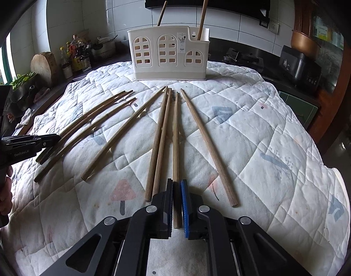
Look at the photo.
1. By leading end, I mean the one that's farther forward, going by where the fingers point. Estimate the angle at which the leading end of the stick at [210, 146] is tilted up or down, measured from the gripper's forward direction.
Up by 36 deg.
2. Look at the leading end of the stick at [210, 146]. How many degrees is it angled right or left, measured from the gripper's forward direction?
Left by 14 deg.
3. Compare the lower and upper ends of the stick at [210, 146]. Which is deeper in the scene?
Upper.
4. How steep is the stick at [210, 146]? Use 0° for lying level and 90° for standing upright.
1 deg.
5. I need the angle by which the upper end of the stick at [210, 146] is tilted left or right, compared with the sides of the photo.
Left by 25 deg.
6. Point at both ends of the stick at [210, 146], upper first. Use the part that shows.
[181, 88] and [235, 206]
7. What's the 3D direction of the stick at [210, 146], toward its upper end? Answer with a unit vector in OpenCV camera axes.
[-0.20, -0.71, 0.68]
